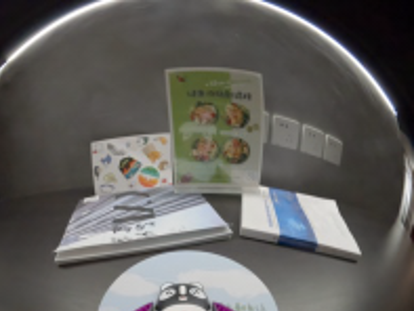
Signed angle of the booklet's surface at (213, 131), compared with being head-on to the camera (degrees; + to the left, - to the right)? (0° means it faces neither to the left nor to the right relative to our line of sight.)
-5
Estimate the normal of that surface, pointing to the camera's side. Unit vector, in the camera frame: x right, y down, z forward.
x=0.05, y=0.21, z=-0.98
